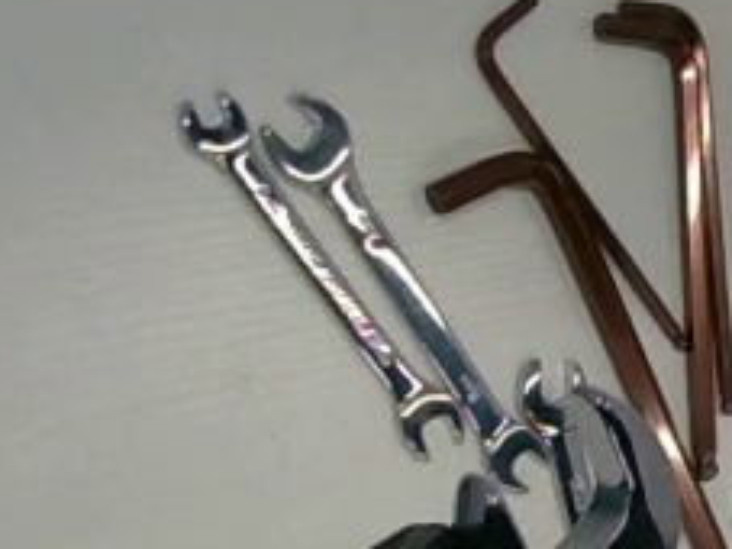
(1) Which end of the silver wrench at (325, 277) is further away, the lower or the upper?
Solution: lower
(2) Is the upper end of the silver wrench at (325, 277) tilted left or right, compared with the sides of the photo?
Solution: left
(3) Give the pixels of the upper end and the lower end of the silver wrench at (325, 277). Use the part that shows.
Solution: (193, 98) and (447, 443)
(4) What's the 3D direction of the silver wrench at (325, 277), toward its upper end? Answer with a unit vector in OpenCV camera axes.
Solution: (-0.56, -0.81, -0.17)
